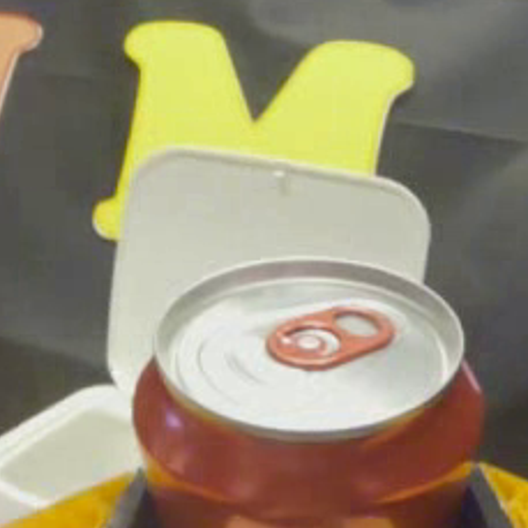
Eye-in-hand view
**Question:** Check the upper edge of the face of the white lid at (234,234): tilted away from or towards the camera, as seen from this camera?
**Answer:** Towards.

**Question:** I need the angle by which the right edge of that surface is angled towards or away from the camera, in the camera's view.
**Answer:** 11 degrees towards.

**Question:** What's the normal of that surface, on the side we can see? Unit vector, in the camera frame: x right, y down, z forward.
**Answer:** [-0.15, 0.18, -0.97]

